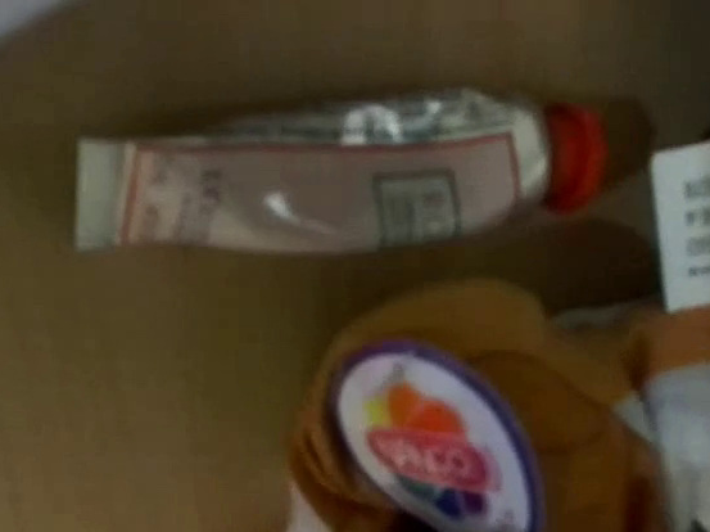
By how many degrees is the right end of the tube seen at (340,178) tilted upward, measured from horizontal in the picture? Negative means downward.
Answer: 7
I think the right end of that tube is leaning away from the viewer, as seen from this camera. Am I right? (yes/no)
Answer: yes
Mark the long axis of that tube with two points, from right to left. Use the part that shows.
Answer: (612,145) and (70,211)
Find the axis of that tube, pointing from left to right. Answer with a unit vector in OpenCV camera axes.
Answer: x=0.93, y=-0.14, z=0.35
